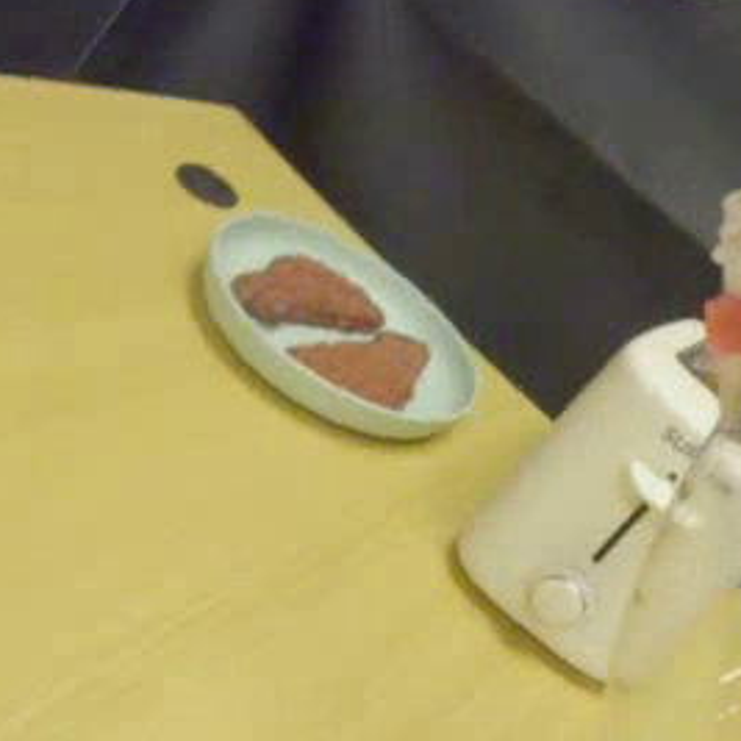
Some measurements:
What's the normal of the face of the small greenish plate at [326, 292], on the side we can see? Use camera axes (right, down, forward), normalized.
[0.49, -0.73, -0.48]

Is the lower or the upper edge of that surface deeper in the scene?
The upper edge.

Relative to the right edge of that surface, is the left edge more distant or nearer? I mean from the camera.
Nearer.

